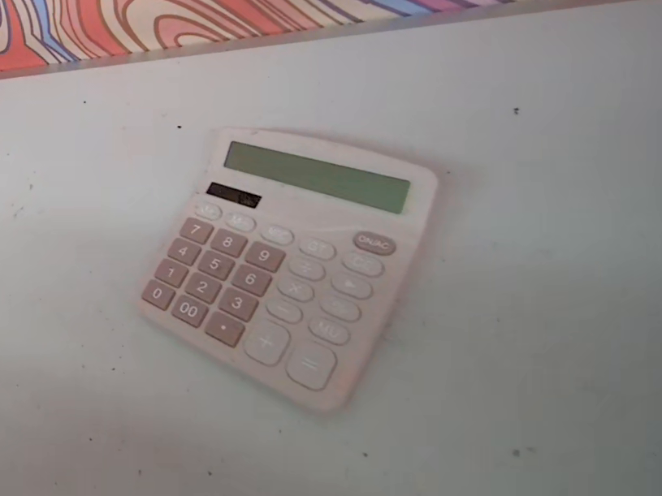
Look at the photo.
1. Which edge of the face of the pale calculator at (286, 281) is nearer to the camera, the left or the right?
Right
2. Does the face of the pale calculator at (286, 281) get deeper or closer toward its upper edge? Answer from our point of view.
Deeper
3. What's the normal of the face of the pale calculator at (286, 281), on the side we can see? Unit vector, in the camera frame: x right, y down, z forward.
(-0.14, -0.49, -0.86)
